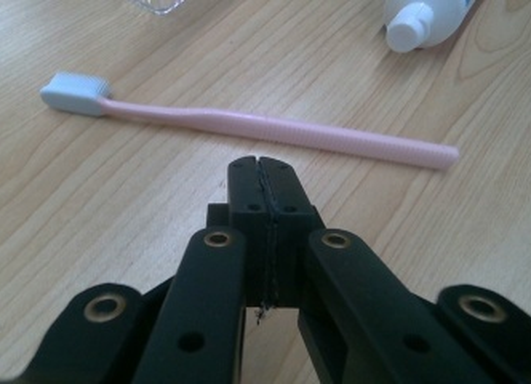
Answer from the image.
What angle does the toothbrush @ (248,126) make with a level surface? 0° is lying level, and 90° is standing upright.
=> 0 deg
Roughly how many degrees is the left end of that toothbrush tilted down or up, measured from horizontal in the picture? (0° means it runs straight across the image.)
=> up by 9 deg
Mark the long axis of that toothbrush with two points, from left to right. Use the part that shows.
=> (40,93) and (457,159)
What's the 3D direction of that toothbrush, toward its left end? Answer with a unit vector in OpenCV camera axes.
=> (-0.99, -0.16, -0.06)
